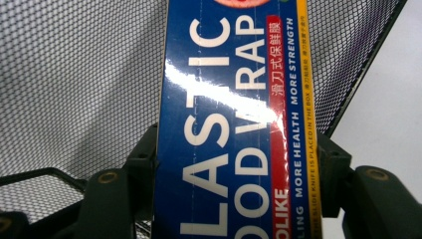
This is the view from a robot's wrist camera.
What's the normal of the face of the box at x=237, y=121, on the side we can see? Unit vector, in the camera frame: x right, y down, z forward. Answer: x=-0.10, y=-0.18, z=-0.98
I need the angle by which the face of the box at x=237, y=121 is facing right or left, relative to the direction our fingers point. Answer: left by 7 degrees
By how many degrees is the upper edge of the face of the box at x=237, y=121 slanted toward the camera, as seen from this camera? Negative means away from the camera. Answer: -10
